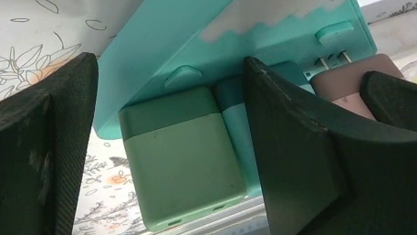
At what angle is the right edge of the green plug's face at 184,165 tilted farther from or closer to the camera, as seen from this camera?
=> 0°.
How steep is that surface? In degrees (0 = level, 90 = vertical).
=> 73°.
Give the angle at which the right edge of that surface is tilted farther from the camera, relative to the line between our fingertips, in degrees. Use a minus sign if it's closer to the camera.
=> -2
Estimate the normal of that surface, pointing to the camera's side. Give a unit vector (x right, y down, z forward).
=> x=0.06, y=-0.24, z=-0.97
